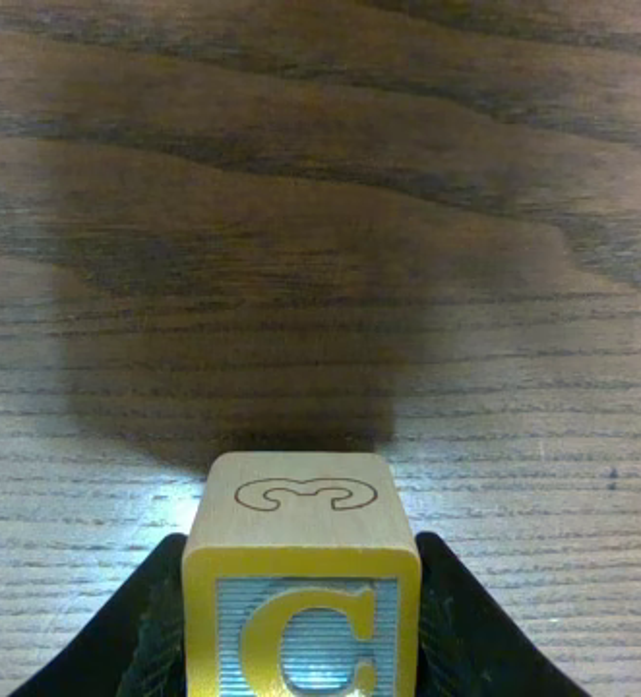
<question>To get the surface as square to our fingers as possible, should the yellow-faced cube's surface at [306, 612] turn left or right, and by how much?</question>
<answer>Turn it 1 degree left</answer>
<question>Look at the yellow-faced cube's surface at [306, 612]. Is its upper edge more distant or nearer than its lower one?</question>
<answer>Nearer</answer>
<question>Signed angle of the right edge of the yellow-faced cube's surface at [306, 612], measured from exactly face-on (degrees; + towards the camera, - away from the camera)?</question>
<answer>-3</answer>
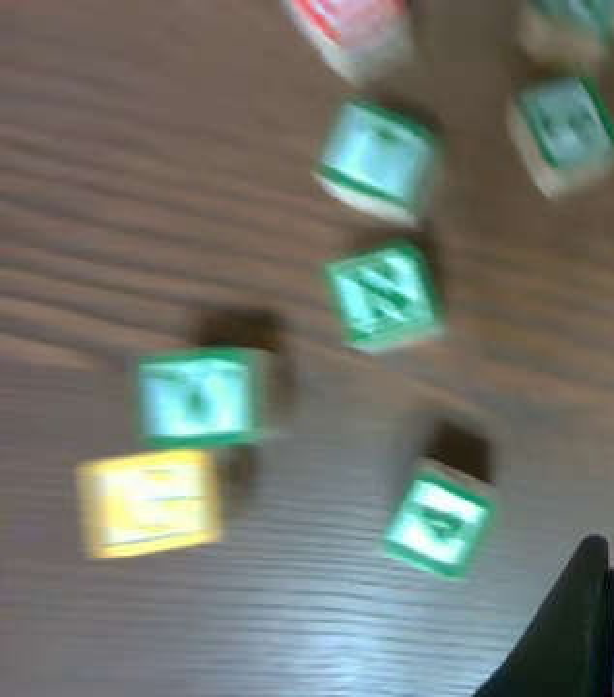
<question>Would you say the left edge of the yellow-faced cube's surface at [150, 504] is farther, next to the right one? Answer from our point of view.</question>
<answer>Yes</answer>
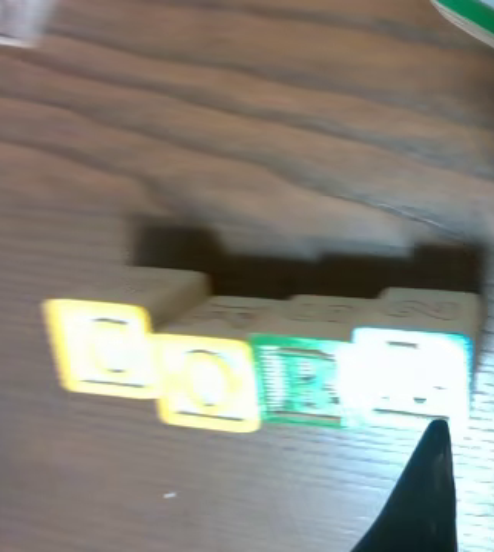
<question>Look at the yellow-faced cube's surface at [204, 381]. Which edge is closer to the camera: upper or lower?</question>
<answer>Upper</answer>
